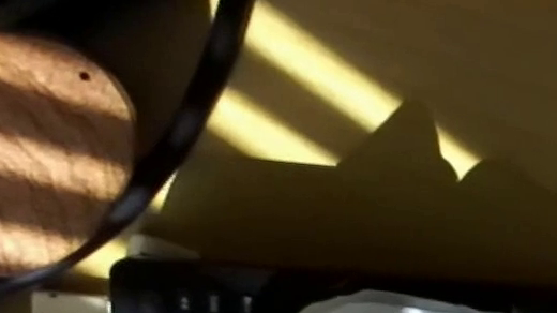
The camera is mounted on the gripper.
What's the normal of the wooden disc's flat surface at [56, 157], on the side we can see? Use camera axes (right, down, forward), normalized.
[0.07, 0.19, -0.98]
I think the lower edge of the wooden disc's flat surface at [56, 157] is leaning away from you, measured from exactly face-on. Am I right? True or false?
true
